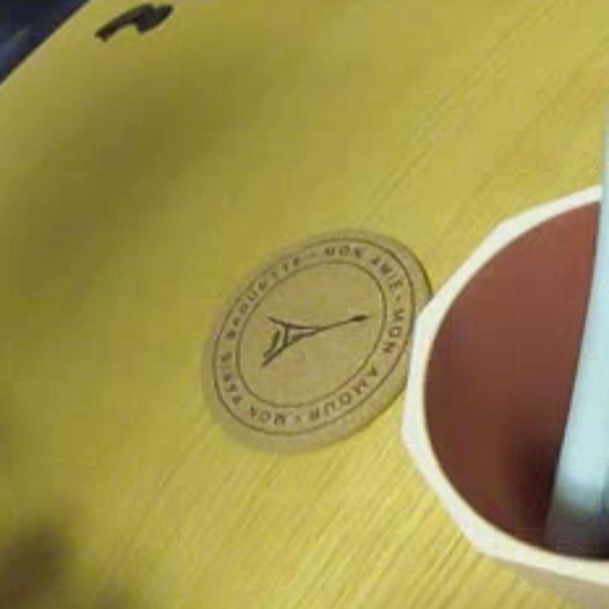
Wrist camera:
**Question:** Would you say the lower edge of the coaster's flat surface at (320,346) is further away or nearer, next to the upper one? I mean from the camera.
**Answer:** nearer

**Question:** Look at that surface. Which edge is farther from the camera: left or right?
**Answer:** left

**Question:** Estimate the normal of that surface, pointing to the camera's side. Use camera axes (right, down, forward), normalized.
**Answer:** [-0.52, -0.52, -0.68]

